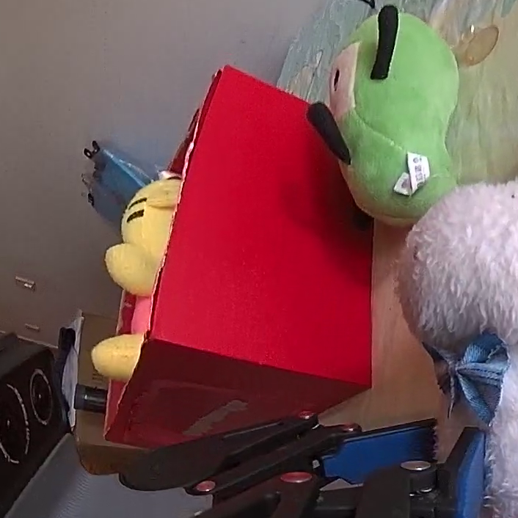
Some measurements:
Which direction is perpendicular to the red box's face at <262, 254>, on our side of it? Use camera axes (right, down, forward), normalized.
x=0.38, y=-0.42, z=-0.82
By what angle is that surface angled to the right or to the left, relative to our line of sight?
To the right by 25 degrees.
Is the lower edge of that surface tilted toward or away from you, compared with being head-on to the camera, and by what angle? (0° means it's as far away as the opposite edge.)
Toward me by 27 degrees.
